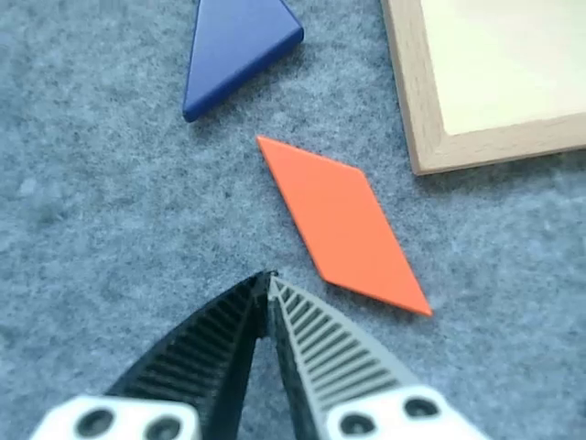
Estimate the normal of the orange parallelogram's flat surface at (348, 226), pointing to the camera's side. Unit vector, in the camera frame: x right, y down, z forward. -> x=-0.03, y=-0.05, z=-1.00
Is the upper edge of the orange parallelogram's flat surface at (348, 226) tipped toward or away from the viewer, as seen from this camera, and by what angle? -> 2 degrees away
